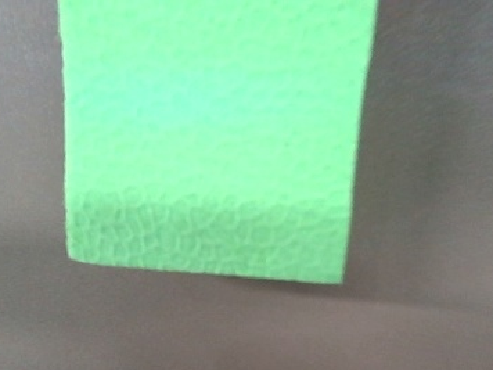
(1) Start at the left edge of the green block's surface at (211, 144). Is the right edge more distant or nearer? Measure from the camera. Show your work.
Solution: Normal (right, down, forward): (-0.15, 0.07, -0.99)
Result: Nearer.
